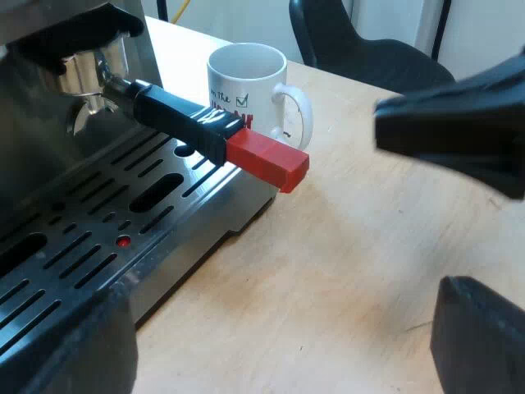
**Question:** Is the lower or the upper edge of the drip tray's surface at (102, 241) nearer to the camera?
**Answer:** Lower.

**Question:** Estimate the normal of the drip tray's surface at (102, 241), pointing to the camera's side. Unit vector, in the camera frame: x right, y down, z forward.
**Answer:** x=0.02, y=-0.75, z=-0.66

